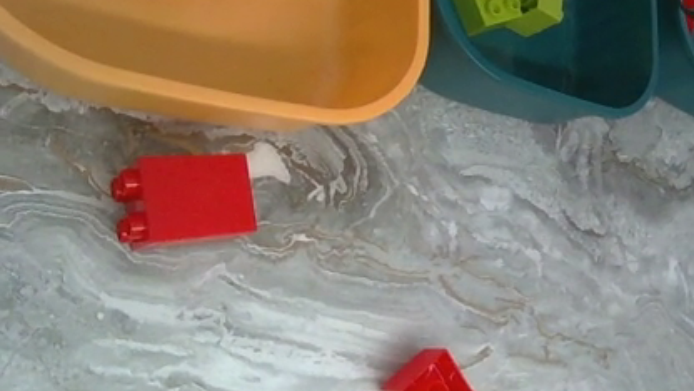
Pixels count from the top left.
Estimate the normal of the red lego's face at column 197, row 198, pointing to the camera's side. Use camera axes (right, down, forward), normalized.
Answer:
(0.43, -0.16, -0.89)
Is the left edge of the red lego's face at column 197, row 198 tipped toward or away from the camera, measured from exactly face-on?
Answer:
toward the camera
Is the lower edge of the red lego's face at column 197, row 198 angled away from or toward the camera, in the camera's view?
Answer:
toward the camera
